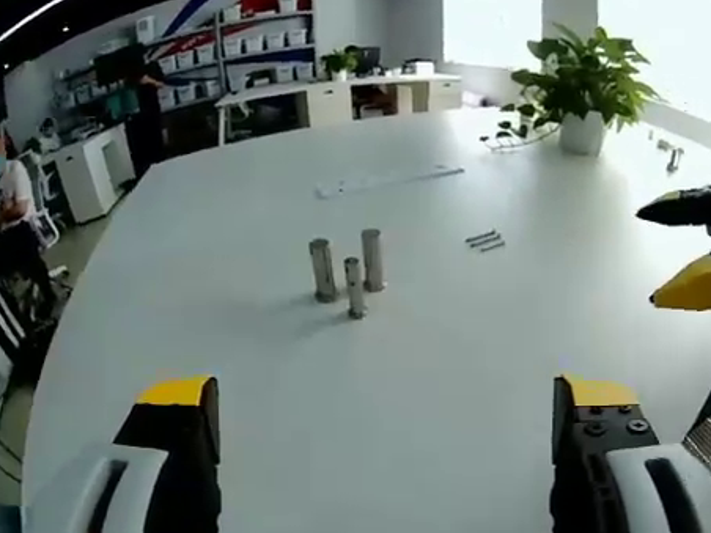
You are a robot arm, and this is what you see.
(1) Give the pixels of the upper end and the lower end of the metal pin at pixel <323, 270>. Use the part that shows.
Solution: <318, 239> and <327, 301>
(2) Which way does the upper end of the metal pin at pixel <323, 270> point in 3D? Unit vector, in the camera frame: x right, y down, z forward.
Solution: (-0.06, -0.82, -0.57)
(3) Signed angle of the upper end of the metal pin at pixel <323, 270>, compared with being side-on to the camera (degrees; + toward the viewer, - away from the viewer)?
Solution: 36
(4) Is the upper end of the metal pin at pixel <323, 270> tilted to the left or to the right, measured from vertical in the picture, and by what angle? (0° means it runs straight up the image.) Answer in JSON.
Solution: {"direction": "left", "degrees": 8}
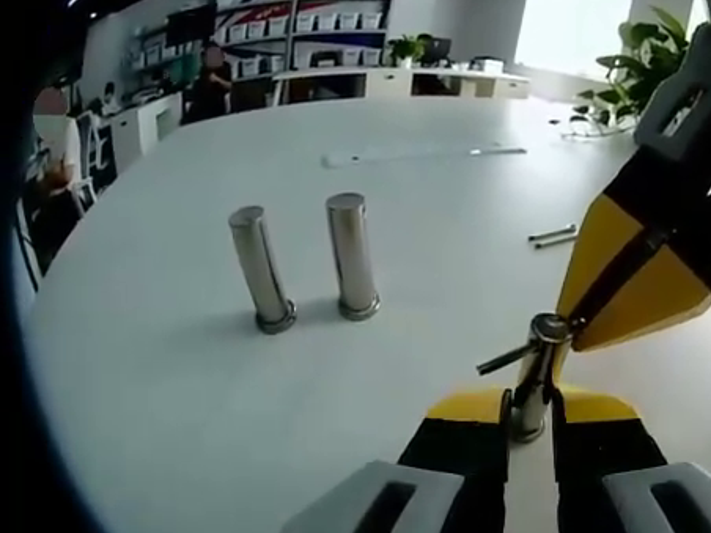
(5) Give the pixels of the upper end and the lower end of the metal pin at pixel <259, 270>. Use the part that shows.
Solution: <243, 208> and <282, 330>
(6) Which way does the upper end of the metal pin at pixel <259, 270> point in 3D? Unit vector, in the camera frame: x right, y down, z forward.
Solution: (-0.12, -0.80, -0.58)
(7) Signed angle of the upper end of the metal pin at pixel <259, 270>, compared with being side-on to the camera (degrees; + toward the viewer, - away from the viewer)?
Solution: 33
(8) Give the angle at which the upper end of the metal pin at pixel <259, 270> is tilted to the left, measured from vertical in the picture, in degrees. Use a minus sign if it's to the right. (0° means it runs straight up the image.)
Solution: 18
